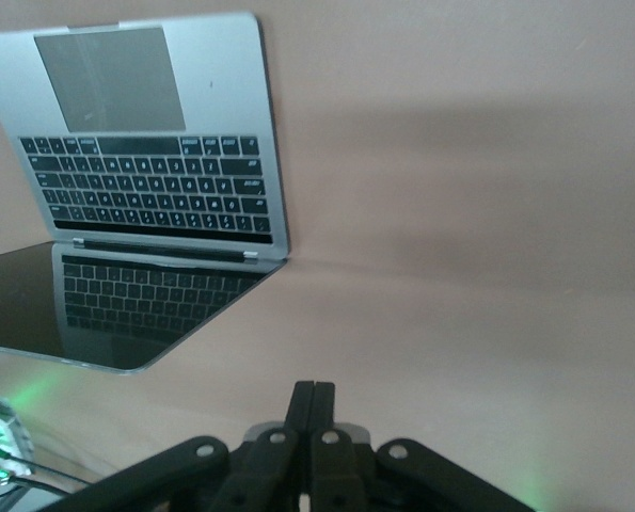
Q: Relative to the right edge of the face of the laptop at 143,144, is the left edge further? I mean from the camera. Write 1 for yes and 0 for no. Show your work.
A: Normal (right, down, forward): [-0.32, 0.46, -0.83]
Result: 1
